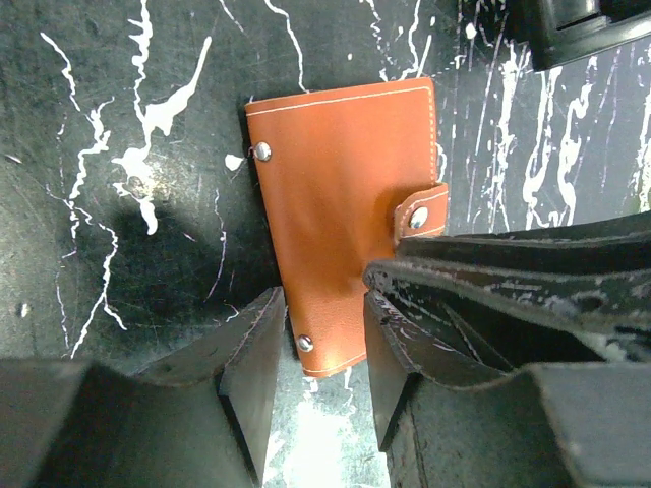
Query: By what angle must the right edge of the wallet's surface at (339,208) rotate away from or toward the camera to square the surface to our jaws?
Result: turn it toward the camera by 23°
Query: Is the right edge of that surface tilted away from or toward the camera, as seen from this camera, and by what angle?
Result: away from the camera by 25°
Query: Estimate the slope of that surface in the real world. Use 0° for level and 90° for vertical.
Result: 11°
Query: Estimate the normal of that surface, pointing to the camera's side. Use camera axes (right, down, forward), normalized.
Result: [0.39, 0.20, -0.90]
